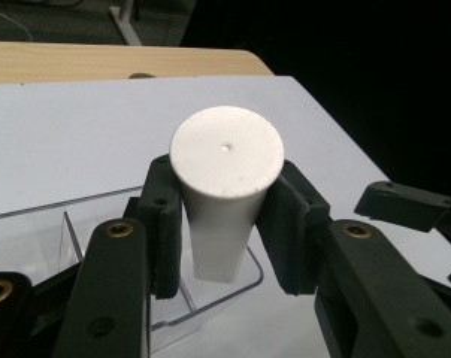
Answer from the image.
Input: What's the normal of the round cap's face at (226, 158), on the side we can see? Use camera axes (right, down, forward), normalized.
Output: x=0.04, y=-0.51, z=-0.86
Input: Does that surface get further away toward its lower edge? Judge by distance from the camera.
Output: no
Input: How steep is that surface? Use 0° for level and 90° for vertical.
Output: 24°
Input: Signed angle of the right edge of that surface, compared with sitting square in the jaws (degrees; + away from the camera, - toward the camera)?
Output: -2
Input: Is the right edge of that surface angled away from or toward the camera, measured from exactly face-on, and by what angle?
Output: 3° away
